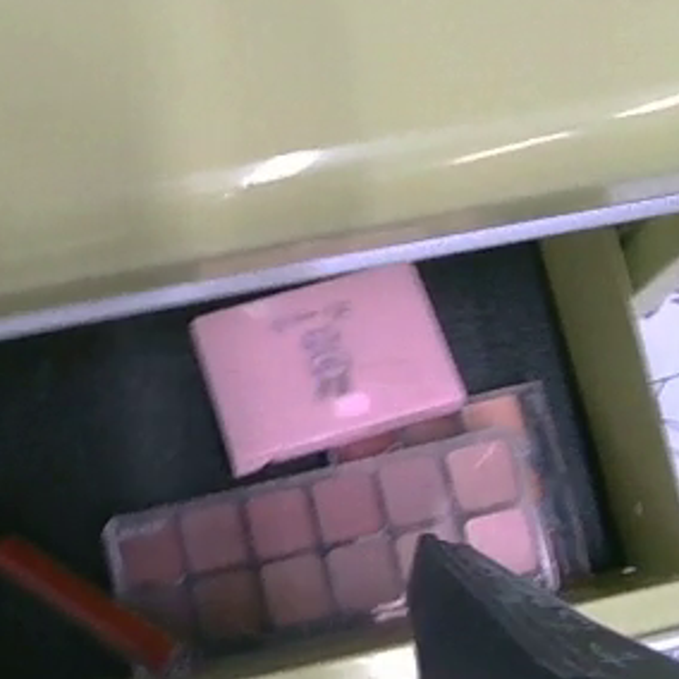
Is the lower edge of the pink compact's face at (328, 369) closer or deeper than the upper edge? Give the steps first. Normal (right, down, forward): (0.04, -0.42, -0.91)
Result: closer
